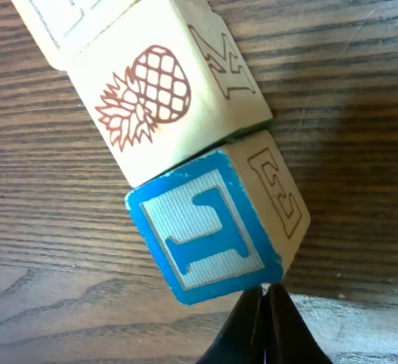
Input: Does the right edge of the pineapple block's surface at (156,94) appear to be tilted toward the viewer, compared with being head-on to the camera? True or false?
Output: True.
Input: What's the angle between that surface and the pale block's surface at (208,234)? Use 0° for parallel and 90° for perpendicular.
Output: 1°.
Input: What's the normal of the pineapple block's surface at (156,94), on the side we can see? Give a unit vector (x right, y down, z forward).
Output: (-0.42, 0.26, -0.87)
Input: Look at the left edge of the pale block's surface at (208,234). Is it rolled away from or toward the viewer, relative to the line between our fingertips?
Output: Away from the viewer.
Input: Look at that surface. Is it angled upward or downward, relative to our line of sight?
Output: Downward.
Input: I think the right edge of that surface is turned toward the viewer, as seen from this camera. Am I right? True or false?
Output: True.
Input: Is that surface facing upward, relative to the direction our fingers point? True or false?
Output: True.
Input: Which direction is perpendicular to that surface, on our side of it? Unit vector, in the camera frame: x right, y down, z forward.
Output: (-0.43, 0.26, -0.87)
